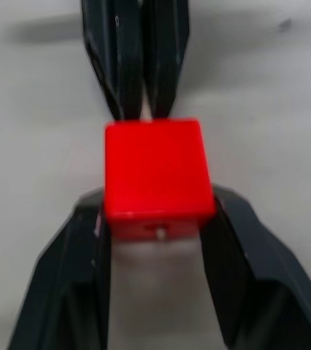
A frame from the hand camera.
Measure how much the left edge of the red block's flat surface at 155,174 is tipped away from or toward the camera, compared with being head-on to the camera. Toward by 3 deg.
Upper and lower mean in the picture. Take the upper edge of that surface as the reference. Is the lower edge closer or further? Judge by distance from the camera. Closer.
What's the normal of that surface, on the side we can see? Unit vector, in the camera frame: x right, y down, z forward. [0.05, -0.39, -0.92]
